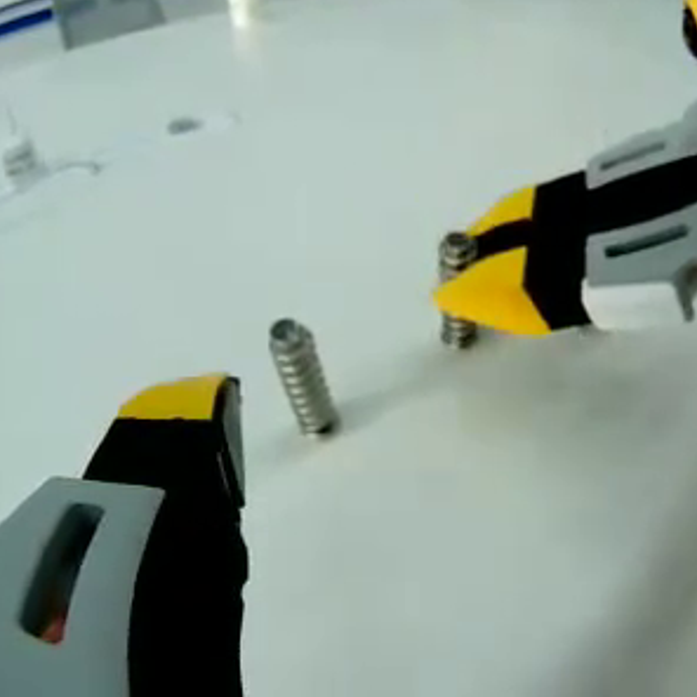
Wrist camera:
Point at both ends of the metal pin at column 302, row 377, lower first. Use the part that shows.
column 323, row 434 and column 284, row 319

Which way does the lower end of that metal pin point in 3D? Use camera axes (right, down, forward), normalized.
(0.13, 0.67, 0.73)

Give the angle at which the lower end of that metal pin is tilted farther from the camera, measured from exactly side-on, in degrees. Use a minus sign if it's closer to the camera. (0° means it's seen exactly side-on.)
50

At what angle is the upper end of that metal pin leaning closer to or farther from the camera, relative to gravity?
Farther by 2°

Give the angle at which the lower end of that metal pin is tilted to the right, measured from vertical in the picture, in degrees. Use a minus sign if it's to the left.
19

